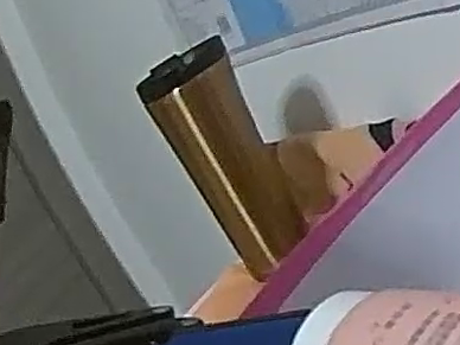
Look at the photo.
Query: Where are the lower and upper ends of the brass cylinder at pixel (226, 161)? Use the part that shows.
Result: (284, 264) and (174, 55)
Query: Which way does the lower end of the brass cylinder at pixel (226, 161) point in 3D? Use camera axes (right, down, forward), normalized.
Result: x=0.48, y=0.82, z=0.32
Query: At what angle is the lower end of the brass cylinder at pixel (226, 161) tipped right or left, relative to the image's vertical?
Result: 28 degrees right
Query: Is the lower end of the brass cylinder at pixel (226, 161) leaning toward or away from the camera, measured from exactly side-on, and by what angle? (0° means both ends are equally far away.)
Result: 18 degrees away
